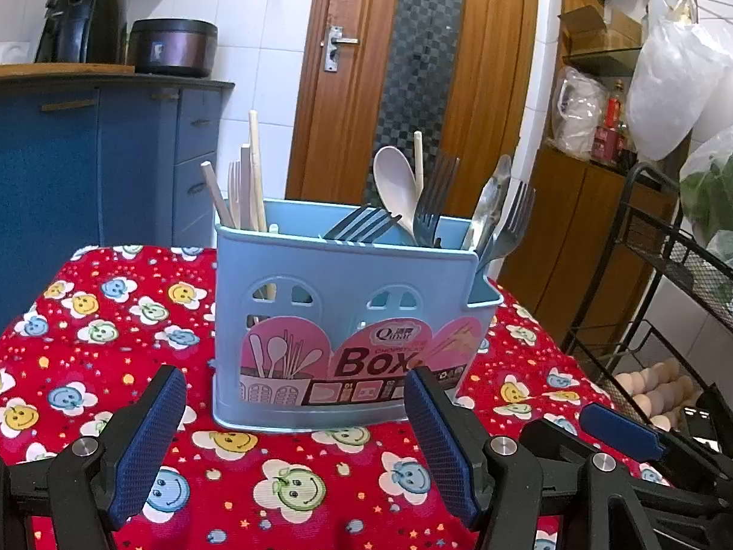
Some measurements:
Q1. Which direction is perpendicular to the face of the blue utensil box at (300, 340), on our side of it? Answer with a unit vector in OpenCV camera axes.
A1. (0.22, 0.45, -0.86)

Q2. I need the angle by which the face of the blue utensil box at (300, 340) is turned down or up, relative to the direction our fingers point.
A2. down by 11 degrees

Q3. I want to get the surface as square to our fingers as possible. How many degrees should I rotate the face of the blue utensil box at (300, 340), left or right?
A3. turn it left by 3 degrees

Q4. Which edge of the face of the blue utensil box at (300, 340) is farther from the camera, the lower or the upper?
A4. lower

